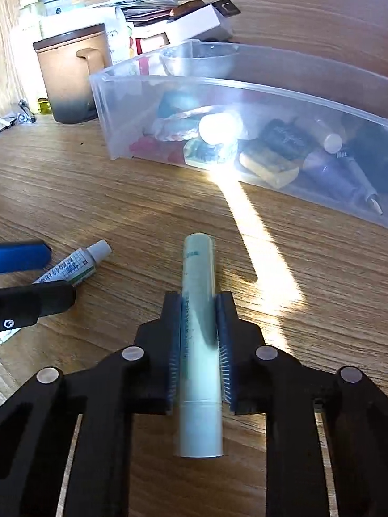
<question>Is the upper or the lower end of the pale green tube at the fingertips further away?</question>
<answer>Upper.</answer>
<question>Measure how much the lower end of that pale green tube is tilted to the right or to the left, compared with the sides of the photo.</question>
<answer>Right by 1 deg.</answer>
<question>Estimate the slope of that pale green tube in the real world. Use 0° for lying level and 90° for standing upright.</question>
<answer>3 deg.</answer>
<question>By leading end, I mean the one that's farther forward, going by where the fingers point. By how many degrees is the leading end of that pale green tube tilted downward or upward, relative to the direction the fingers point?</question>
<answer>Up by 29 deg.</answer>
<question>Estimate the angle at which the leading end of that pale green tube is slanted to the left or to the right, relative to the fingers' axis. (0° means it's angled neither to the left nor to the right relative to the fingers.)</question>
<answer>Left by 1 deg.</answer>
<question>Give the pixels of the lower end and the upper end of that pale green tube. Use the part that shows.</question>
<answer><201, 457> and <197, 233></answer>
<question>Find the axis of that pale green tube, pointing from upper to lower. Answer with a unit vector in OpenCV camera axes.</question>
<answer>[0.01, 0.76, -0.65]</answer>
